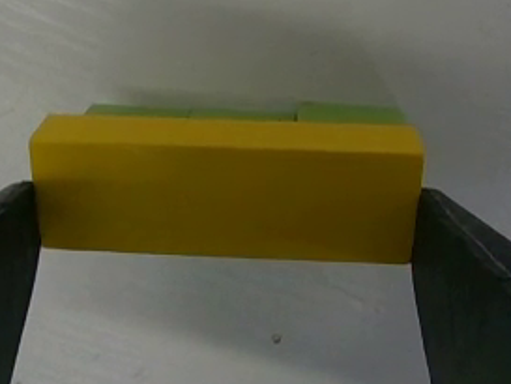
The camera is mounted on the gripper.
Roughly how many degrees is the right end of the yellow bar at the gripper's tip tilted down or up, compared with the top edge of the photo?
down by 1°
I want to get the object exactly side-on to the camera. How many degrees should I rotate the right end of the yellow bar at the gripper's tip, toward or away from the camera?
turn it away from the camera by 6°
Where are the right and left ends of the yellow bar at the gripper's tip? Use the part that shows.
(x=422, y=192) and (x=28, y=188)
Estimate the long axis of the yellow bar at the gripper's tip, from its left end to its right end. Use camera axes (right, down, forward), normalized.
(1.00, 0.01, -0.06)
